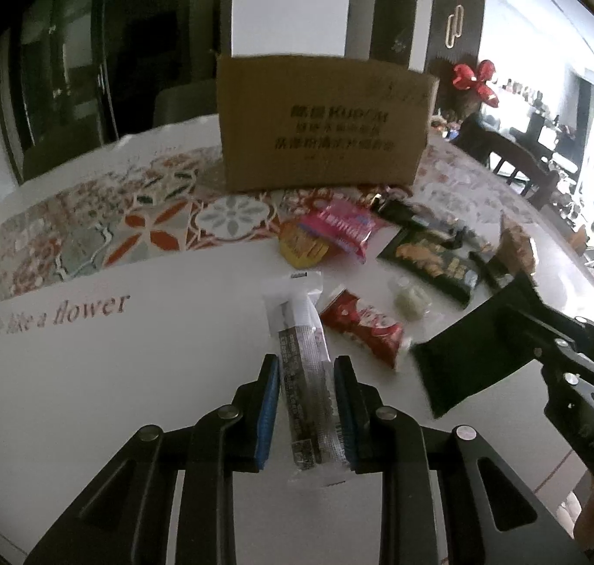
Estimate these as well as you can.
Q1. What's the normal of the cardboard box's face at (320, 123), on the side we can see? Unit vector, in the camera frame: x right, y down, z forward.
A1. [0.19, 0.74, -0.64]

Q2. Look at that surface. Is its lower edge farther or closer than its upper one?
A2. Farther

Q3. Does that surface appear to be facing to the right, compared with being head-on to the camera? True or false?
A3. True

